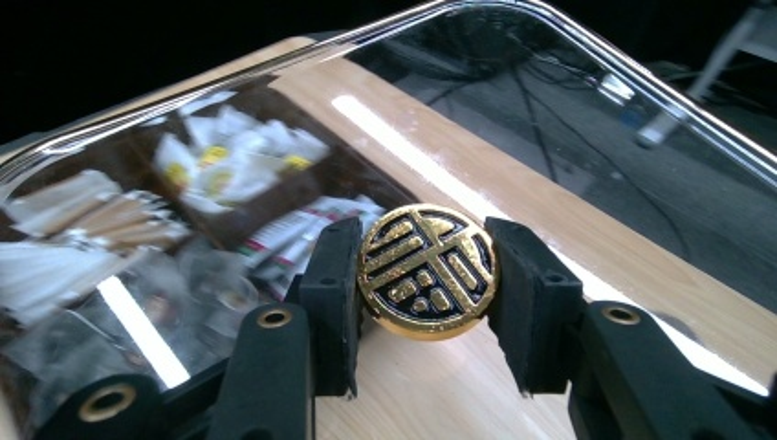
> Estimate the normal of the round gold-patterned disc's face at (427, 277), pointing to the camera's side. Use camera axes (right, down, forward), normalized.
(-0.09, -0.50, -0.86)
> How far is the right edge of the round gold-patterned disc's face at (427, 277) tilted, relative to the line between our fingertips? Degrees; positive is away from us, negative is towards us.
-6
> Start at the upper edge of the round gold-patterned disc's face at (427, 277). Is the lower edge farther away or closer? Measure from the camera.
closer
